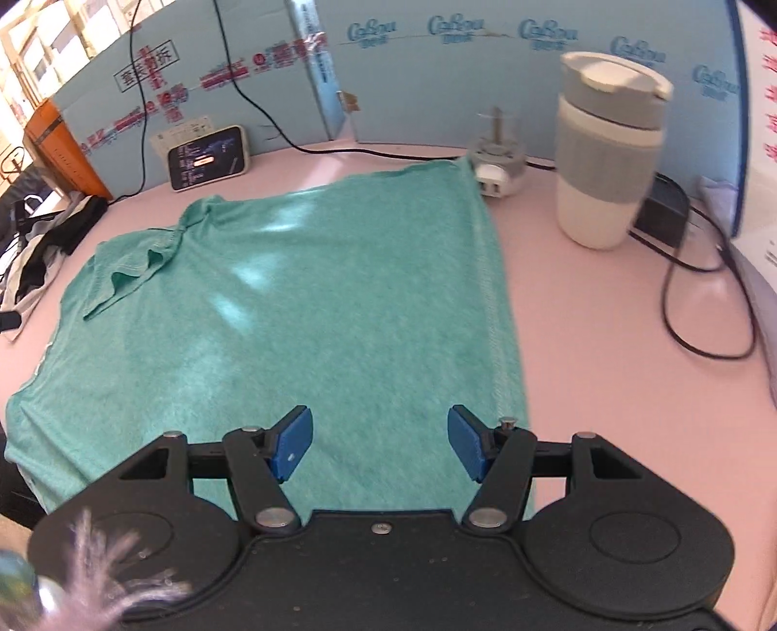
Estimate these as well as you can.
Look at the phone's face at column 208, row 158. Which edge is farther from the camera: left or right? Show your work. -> Normal (right, down, forward): [-0.18, 0.40, -0.90]
Result: The left edge
